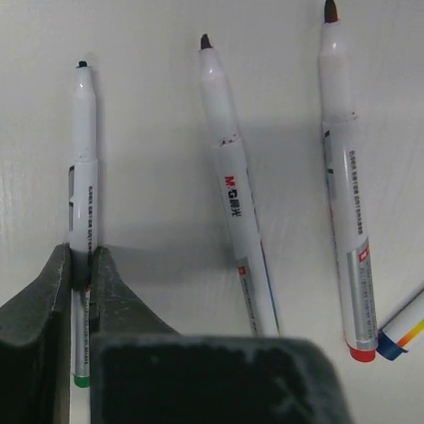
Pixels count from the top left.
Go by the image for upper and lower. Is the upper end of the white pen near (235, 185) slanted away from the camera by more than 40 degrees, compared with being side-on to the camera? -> No.
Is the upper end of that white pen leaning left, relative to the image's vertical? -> Yes.
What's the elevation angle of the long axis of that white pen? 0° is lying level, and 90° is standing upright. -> 3 degrees.
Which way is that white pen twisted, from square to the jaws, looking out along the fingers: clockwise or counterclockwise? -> Counterclockwise.
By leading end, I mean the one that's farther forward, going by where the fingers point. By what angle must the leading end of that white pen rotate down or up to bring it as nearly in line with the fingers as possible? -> Turn it down by 60 degrees.
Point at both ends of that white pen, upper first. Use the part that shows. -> (205, 34) and (264, 336)
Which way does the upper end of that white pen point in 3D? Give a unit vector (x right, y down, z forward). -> (-0.19, -0.90, -0.40)
